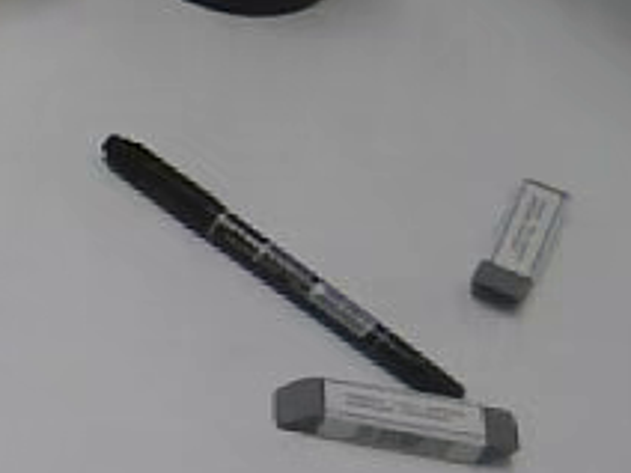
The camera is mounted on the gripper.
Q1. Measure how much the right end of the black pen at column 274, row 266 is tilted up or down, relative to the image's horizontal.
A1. Down by 36°.

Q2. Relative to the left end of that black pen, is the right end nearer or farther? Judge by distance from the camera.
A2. Nearer.

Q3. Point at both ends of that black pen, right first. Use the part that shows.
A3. column 457, row 399 and column 104, row 143

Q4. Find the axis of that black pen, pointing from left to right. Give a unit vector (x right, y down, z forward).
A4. [0.76, 0.59, -0.27]

